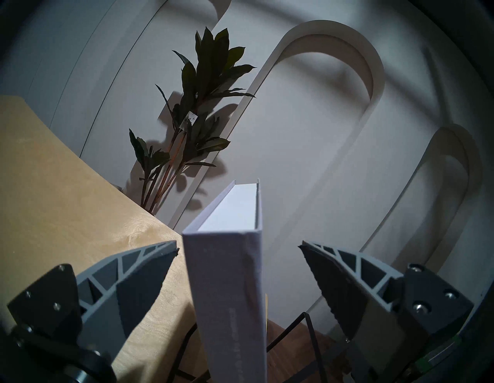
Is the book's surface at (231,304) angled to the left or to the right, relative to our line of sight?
Left.

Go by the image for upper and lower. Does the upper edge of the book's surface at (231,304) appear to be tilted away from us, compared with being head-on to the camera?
No.

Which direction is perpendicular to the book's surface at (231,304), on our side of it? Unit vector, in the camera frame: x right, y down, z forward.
(-0.08, 0.18, -0.98)

